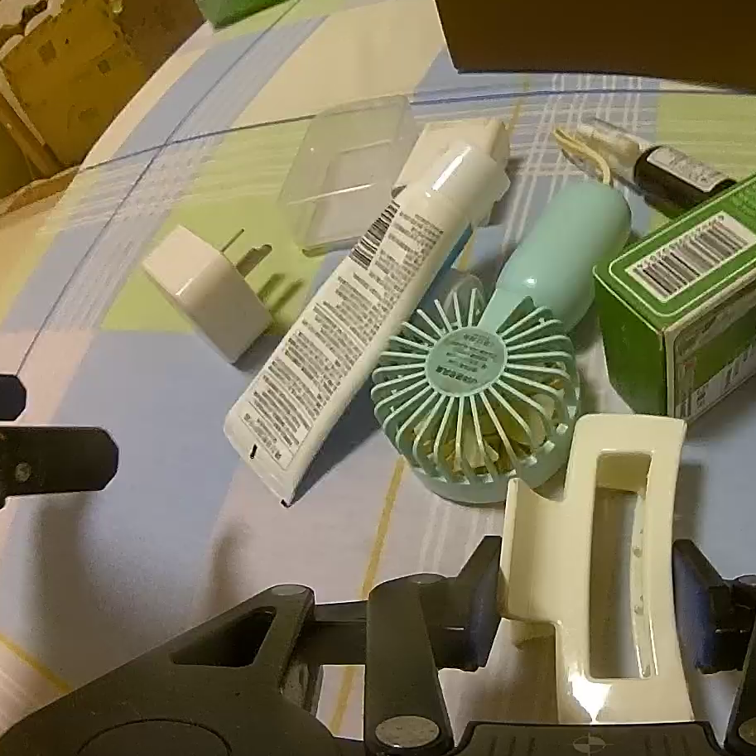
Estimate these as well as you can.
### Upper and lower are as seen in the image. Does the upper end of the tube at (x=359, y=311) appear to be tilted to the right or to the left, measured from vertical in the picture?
to the right

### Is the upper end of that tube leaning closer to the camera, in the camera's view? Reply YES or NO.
YES

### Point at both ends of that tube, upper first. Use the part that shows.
(x=485, y=152) and (x=247, y=480)

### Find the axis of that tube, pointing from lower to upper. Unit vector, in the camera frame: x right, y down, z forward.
x=0.58, y=-0.78, z=-0.23

